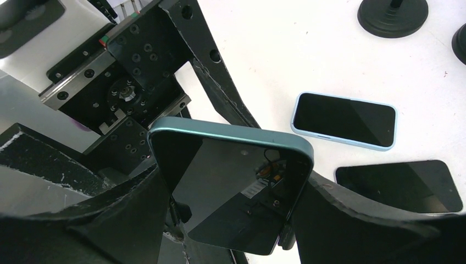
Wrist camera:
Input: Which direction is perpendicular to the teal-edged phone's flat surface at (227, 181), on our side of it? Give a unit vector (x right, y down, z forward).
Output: [-0.14, 0.64, -0.75]
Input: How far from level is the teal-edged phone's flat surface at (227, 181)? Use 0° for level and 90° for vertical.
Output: 63 degrees.
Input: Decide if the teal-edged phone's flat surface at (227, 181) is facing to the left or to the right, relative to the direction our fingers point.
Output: To the left.
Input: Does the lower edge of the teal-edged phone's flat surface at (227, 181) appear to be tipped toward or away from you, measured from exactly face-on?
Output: Away from me.
